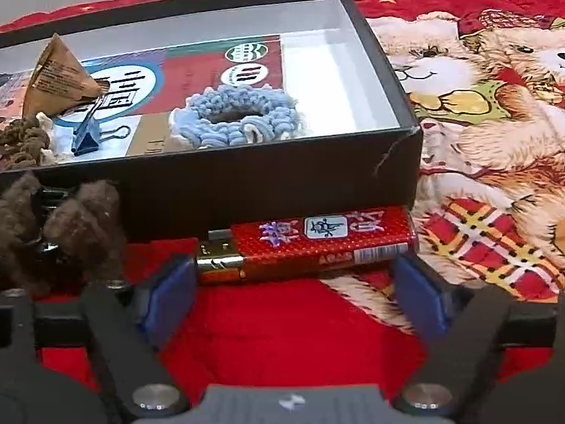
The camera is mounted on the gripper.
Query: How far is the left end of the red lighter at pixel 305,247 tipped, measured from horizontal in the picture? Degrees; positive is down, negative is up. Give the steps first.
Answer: Ends: left 198,264; right 412,226
Result: 10
